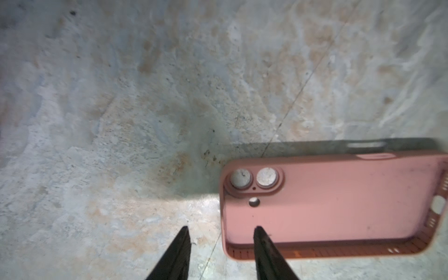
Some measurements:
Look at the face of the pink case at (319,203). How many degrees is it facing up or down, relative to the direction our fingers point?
11° up
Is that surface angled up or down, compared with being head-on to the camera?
down
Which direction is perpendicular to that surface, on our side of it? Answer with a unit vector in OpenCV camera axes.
x=0.02, y=0.24, z=-0.97
